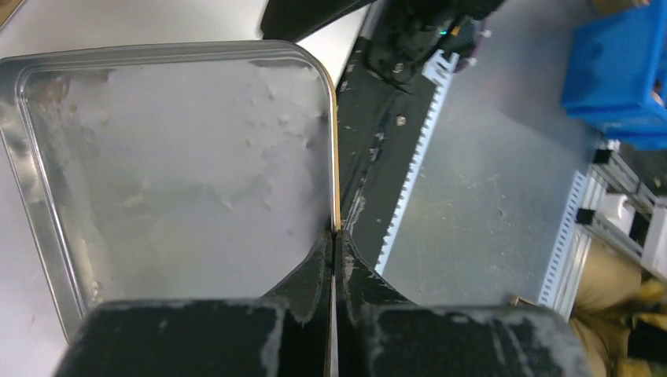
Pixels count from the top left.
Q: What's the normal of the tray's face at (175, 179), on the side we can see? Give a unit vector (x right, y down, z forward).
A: [-0.12, 0.30, -0.95]
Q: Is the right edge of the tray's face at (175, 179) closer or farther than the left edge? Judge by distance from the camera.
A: Closer.
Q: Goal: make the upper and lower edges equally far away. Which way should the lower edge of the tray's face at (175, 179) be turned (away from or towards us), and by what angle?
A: Turn it towards us by 19 deg.
